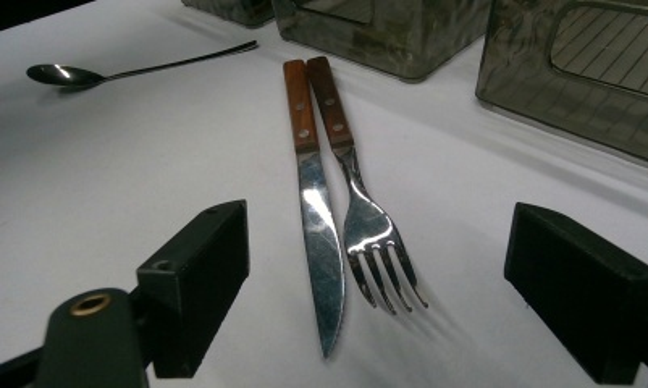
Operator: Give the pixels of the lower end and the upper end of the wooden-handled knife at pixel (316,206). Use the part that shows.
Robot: (339,354) and (293,61)
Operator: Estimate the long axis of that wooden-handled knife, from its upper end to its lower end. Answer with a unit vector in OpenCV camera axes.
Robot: x=0.13, y=0.75, z=-0.65
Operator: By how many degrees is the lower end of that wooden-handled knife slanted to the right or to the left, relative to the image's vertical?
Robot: right by 9 degrees
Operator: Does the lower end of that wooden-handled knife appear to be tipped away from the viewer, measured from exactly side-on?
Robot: no
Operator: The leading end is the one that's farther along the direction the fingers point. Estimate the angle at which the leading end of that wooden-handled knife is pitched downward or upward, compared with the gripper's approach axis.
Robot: up by 32 degrees
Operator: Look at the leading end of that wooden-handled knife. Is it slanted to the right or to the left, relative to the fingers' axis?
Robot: left
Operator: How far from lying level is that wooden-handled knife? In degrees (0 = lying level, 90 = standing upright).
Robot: 4 degrees
